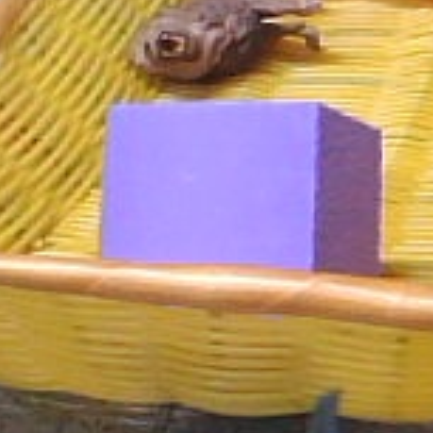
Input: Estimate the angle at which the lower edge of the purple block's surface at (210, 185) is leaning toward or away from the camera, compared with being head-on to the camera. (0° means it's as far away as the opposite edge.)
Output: Toward by 17°
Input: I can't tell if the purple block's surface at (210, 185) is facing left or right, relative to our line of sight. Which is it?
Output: Left
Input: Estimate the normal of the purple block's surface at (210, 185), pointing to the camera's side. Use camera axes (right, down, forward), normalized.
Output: (-0.30, -0.26, -0.92)
